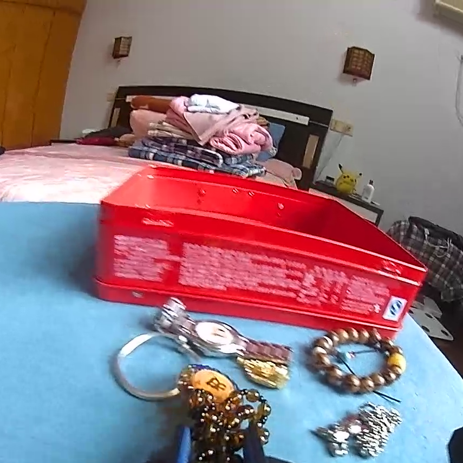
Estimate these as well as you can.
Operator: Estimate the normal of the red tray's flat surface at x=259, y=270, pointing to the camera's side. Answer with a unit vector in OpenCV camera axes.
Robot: (0.09, 0.27, -0.96)
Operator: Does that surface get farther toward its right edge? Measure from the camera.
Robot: Yes.
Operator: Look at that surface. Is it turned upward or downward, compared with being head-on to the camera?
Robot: Downward.
